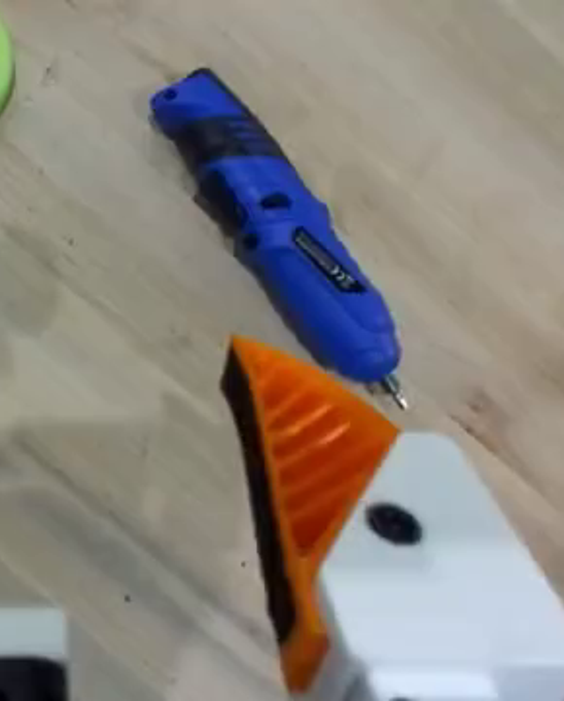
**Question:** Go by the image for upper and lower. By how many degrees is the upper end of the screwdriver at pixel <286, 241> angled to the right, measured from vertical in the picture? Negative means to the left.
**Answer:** -34

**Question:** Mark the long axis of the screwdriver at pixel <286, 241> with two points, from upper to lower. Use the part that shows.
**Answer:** <176, 77> and <400, 410>

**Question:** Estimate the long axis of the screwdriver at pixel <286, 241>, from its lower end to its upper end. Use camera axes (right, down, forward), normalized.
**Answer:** x=-0.53, y=-0.84, z=-0.12

